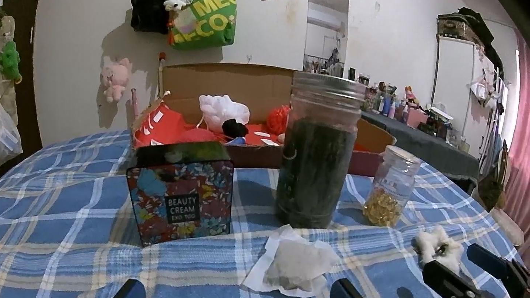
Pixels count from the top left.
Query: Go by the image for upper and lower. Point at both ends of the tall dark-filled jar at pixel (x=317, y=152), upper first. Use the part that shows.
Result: (x=331, y=76) and (x=298, y=229)
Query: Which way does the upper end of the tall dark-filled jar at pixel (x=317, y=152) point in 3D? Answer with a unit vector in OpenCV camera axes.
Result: (0.12, -0.95, -0.30)
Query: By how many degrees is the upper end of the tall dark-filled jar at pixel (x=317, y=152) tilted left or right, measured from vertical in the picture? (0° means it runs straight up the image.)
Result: right by 12°
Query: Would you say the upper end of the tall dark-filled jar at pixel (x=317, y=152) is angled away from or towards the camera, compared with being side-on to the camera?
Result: towards the camera
